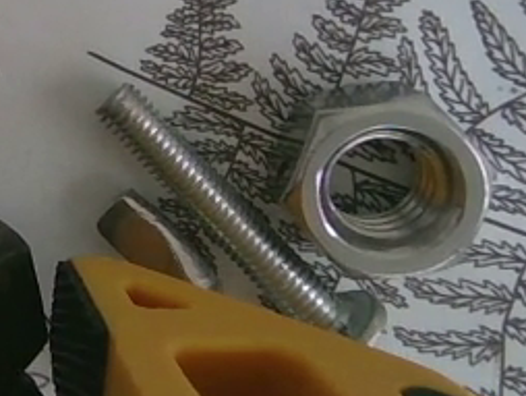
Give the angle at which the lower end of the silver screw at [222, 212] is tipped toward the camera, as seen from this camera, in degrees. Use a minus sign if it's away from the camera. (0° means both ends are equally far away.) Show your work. Ends: lower [348, 345]; upper [112, 97]
Axis, upper to lower (right, down, forward): x=0.65, y=0.71, z=0.27
Result: -15
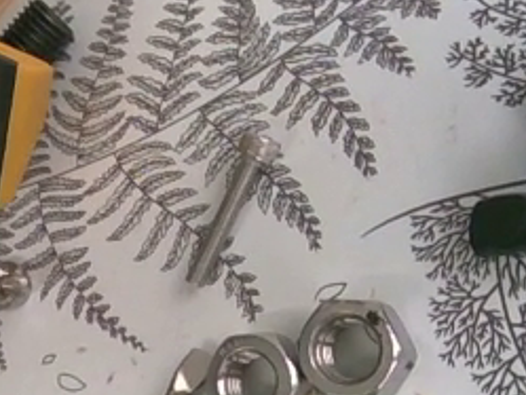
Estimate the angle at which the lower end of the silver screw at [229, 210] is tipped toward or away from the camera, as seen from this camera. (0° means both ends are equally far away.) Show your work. Ends: lower [195, 283]; upper [265, 134]
Axis, upper to lower (right, down, forward): x=-0.42, y=0.91, z=0.06
Result: 5 degrees away.
